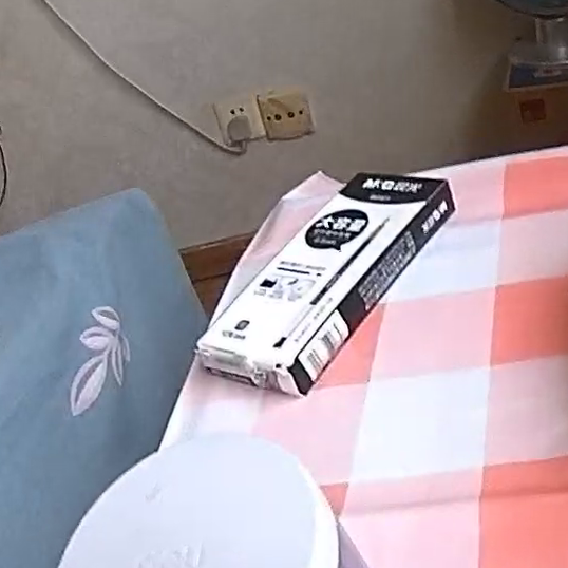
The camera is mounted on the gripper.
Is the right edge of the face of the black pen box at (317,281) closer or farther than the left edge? closer
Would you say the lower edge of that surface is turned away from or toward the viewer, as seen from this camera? toward
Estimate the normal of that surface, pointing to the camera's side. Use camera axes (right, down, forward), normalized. x=-0.35, y=-0.77, z=-0.54
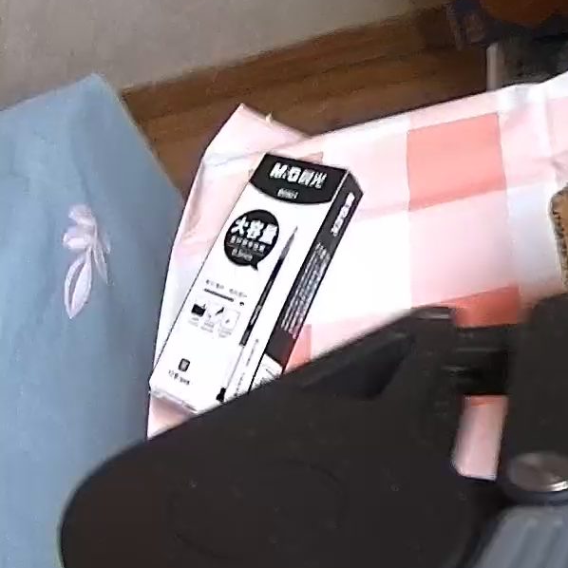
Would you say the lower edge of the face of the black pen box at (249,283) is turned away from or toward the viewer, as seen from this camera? toward
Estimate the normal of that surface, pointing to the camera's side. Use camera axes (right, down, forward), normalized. x=-0.45, y=-0.50, z=-0.74
